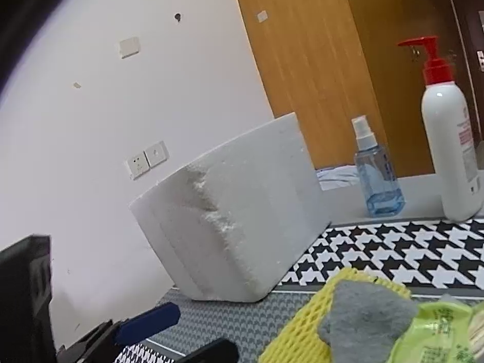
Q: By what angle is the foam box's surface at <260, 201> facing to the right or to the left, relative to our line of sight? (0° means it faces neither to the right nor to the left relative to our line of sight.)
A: 42 degrees to the right
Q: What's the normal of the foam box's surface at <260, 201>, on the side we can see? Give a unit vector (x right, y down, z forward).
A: [0.62, -0.19, -0.76]
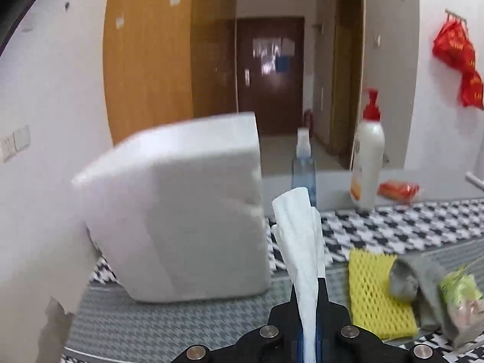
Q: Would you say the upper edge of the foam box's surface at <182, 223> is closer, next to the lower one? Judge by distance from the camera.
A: Yes
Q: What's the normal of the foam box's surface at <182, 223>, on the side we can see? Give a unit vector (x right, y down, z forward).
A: [0.00, 0.41, -0.91]
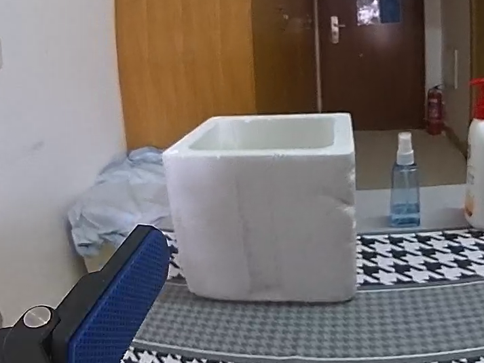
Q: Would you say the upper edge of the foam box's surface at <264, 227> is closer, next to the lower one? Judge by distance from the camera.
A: Yes
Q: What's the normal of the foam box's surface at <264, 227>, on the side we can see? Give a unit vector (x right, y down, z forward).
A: [-0.21, 0.35, -0.91]
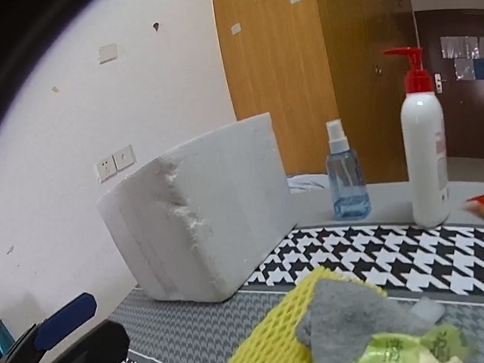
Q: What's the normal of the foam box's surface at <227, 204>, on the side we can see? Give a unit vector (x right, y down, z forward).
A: [0.73, -0.16, -0.67]
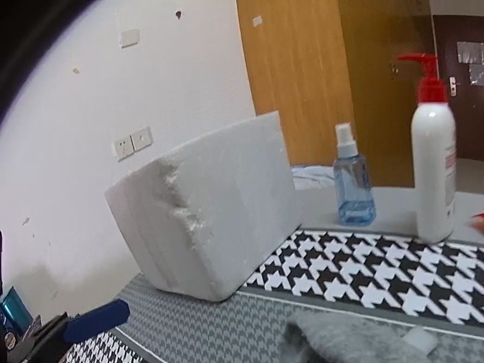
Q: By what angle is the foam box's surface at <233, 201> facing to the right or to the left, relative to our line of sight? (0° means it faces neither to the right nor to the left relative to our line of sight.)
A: 43 degrees to the right
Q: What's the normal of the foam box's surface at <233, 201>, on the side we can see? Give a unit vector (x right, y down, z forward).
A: [0.70, -0.09, -0.71]
